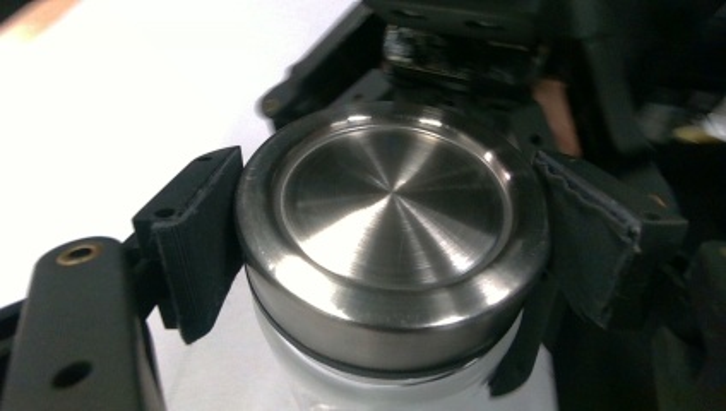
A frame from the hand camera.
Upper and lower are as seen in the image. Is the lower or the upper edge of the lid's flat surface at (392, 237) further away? The upper edge.
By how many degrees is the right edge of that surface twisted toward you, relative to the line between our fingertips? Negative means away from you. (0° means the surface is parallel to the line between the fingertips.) 0
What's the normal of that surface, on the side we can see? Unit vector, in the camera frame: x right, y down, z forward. (-0.01, -0.58, -0.82)
